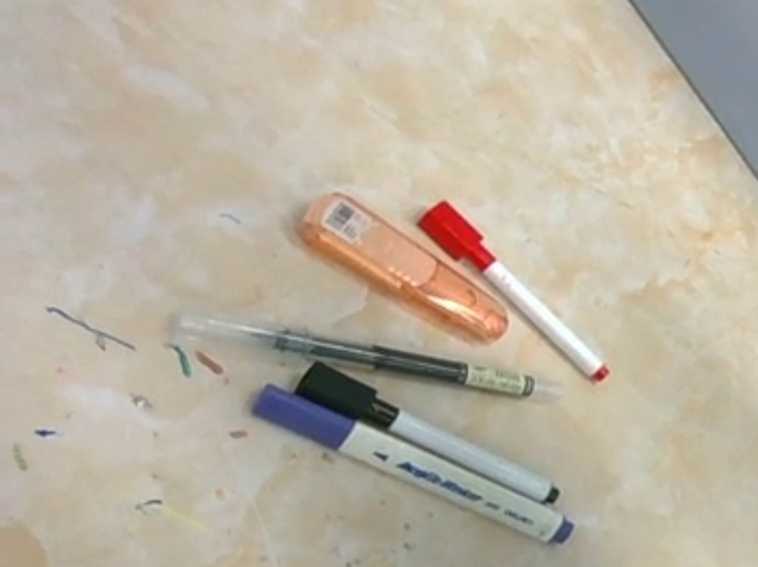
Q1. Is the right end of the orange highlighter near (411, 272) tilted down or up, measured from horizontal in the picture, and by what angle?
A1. 33 deg down

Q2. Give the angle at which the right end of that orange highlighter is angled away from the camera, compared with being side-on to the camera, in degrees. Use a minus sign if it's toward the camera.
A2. 7

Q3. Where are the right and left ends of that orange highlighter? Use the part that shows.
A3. (504, 332) and (309, 207)

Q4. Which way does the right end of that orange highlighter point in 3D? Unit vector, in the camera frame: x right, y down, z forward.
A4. x=0.82, y=0.57, z=0.10

